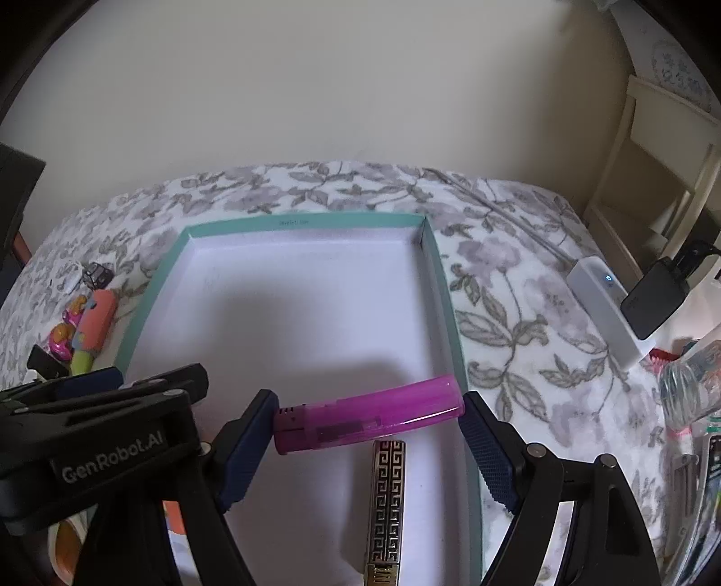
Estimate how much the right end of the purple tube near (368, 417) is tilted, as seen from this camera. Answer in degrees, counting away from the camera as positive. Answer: 1
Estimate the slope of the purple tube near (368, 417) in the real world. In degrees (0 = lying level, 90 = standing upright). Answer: 4°
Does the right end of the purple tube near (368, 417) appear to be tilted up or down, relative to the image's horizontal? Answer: up
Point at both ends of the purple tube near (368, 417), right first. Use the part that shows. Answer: (460, 392) and (273, 435)
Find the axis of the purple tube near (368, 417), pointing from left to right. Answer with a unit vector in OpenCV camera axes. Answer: (0.98, -0.20, 0.09)
